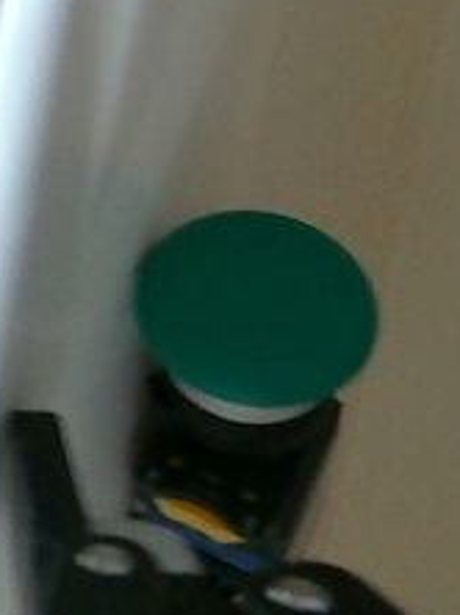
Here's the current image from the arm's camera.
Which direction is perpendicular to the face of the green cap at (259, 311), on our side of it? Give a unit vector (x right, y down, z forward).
(0.10, -0.33, -0.94)

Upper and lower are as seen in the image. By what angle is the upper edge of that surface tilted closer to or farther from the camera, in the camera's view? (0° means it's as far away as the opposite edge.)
19 deg farther

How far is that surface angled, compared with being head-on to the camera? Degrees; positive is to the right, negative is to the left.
7

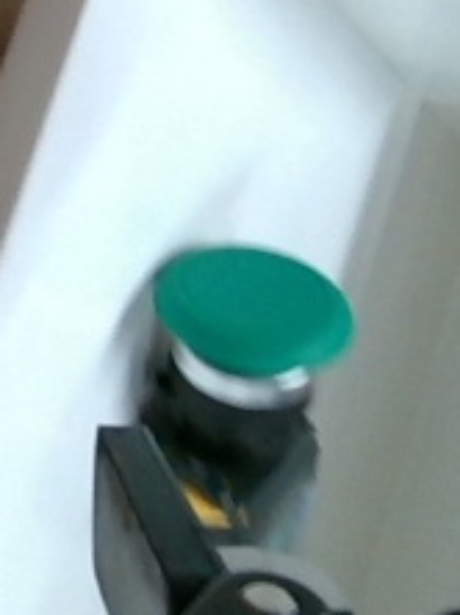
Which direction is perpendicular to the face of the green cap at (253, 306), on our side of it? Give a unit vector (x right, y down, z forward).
(0.20, -0.59, -0.78)

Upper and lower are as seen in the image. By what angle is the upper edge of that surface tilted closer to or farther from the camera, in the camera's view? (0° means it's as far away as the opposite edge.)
37 deg farther

